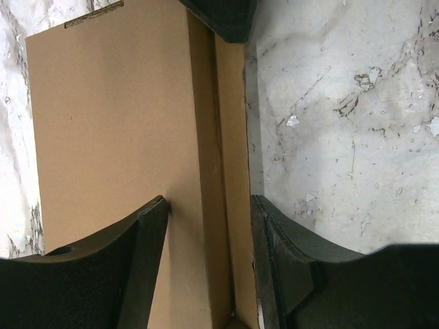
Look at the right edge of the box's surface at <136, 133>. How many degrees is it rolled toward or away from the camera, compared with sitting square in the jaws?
22 degrees toward.
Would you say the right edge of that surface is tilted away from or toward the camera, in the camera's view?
Toward.
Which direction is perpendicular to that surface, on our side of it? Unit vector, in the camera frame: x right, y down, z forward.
(-0.38, 0.04, -0.92)
